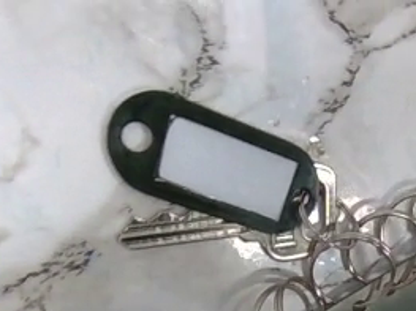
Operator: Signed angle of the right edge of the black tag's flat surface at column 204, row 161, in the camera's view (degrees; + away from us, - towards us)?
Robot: 13
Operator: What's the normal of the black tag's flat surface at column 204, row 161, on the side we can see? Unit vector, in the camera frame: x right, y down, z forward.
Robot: (0.23, 0.05, -0.97)
